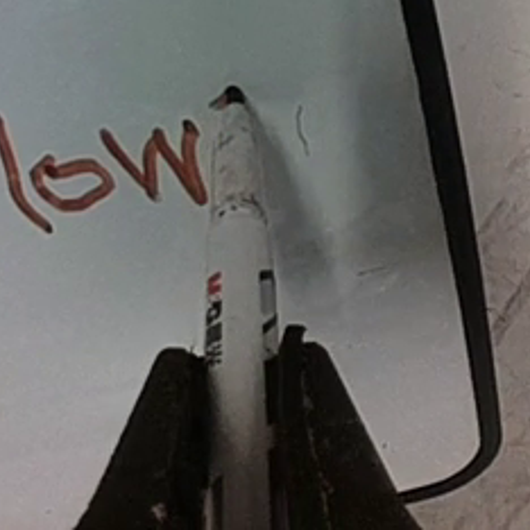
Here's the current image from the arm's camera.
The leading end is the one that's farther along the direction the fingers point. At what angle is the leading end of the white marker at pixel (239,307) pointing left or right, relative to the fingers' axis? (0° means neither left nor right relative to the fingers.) 0 degrees
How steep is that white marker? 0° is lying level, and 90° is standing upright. 31 degrees
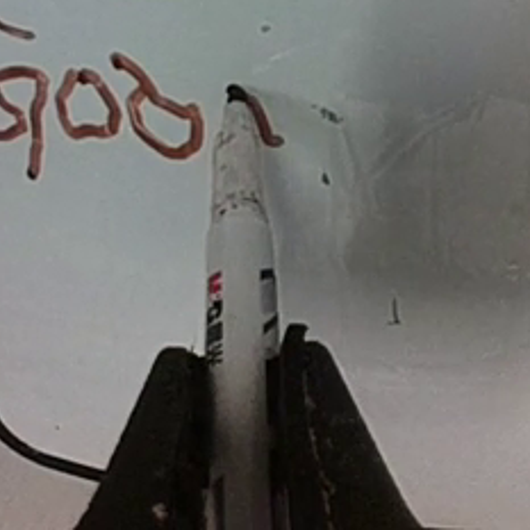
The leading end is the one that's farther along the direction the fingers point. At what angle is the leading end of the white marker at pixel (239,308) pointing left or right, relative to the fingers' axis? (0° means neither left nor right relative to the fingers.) 0 degrees
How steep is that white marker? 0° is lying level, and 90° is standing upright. 25 degrees
